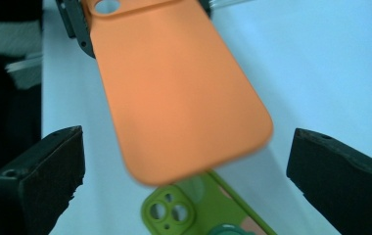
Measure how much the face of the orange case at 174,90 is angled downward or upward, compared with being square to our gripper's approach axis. up by 45 degrees
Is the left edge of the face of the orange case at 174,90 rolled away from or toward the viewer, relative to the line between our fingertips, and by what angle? away by 2 degrees
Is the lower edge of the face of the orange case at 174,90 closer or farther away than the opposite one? closer
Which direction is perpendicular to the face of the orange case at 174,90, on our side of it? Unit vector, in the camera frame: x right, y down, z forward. (0.07, -0.46, -0.89)
